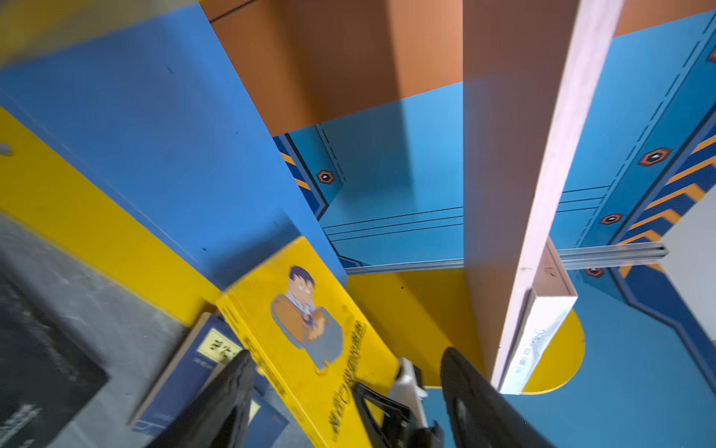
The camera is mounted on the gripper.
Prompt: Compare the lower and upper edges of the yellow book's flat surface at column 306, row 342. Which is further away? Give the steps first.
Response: Normal (right, down, forward): x=0.76, y=-0.46, z=-0.45
Result: The upper edge.

